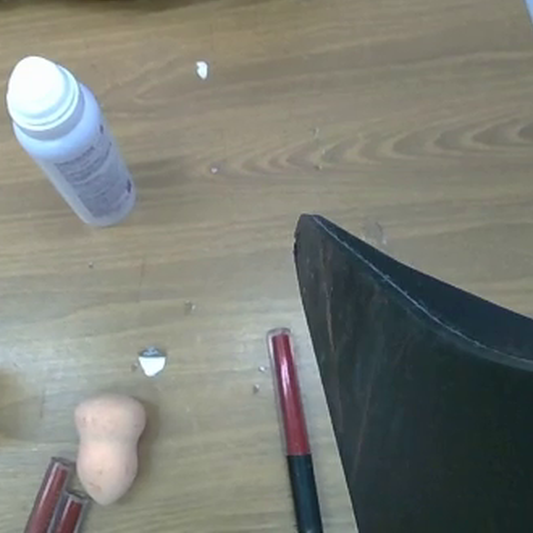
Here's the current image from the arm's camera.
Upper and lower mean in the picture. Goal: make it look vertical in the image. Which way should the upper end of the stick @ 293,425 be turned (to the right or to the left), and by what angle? Turn it to the right by 10 degrees
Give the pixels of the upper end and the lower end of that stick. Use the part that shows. 277,329 and 312,532
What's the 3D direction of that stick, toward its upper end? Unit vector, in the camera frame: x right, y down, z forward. [-0.15, -0.95, 0.26]
